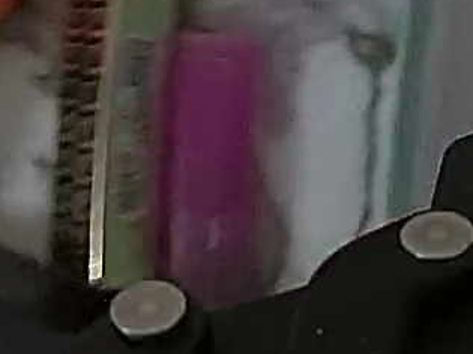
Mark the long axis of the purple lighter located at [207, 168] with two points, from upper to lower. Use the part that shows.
[214, 31] and [205, 305]
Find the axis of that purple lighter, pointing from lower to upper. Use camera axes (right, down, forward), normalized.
(0.06, -1.00, -0.07)
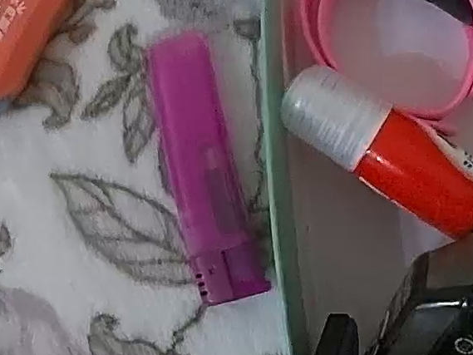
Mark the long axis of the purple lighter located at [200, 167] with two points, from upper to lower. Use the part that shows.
[172, 33] and [238, 300]
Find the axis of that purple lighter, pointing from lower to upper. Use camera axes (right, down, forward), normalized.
(-0.26, -0.94, 0.22)
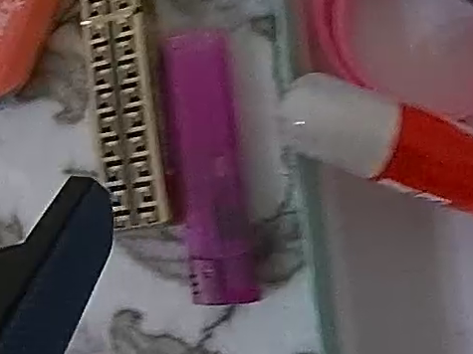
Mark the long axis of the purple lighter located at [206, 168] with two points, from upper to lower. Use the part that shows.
[191, 31] and [226, 305]
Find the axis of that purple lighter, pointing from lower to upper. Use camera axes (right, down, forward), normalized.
(-0.13, -0.99, 0.10)
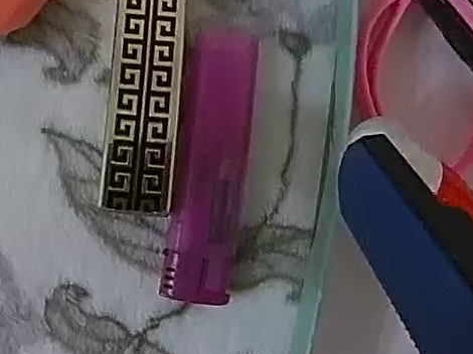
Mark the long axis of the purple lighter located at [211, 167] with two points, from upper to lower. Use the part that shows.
[224, 30] and [192, 303]
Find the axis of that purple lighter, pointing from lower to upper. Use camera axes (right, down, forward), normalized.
(0.09, -1.00, 0.03)
